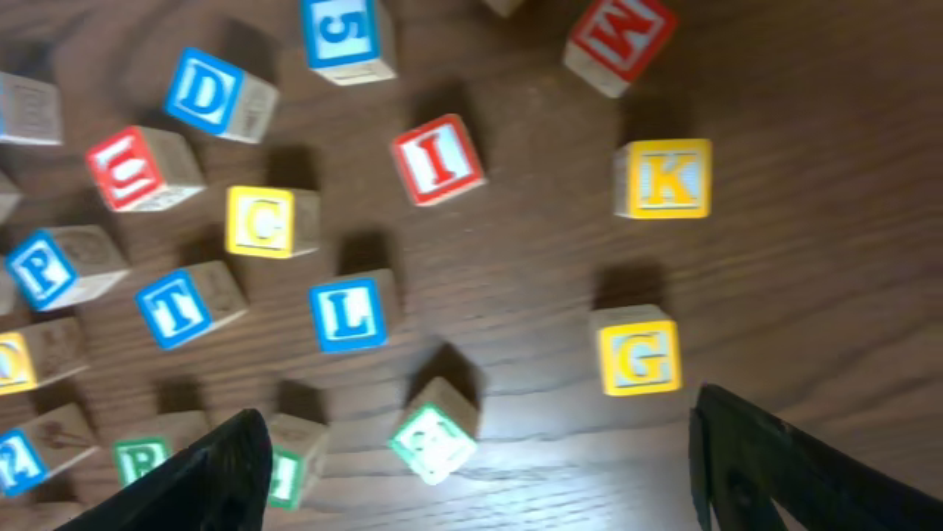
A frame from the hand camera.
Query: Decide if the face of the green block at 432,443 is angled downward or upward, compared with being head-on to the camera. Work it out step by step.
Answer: Normal (right, down, forward): [-0.11, 0.14, -0.98]
Result: Downward
